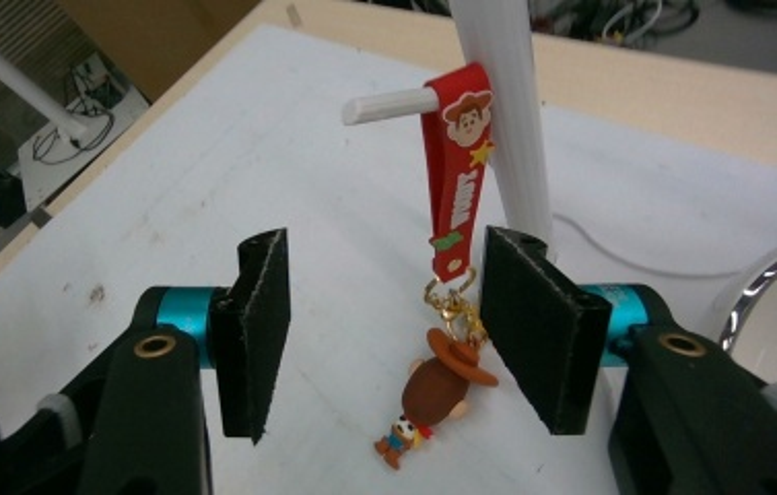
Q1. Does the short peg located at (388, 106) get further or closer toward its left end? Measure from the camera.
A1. Closer

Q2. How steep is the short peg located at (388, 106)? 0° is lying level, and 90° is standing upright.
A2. 34 deg

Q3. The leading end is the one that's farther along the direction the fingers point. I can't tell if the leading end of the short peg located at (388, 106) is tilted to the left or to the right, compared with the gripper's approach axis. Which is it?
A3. Right

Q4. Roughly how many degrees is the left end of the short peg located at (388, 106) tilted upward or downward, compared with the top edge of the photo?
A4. Down by 10 deg

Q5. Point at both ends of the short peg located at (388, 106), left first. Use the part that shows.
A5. (342, 114) and (436, 97)

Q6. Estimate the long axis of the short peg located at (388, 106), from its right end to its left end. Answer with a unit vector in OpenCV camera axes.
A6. [-0.77, 0.29, -0.57]

